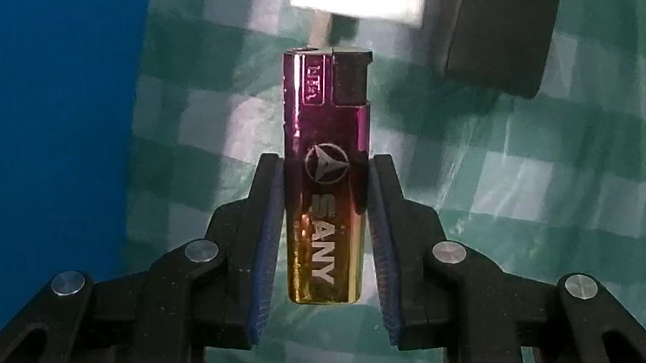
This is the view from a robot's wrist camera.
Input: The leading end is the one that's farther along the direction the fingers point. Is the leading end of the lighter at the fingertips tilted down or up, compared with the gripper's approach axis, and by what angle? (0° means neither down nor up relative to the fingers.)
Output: Up by 75°.
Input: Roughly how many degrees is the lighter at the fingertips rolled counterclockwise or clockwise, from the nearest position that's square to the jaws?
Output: Clockwise by 1°.
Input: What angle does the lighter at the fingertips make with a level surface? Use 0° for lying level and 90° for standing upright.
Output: 3°.
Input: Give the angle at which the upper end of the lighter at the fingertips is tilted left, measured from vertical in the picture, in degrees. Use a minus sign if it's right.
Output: -1
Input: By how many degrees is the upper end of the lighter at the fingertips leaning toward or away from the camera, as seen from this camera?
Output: Toward by 16°.
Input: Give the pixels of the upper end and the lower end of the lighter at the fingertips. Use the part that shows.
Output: (328,49) and (324,303)
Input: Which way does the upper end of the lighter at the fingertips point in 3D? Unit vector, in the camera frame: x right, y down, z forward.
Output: x=0.01, y=-0.96, z=-0.27
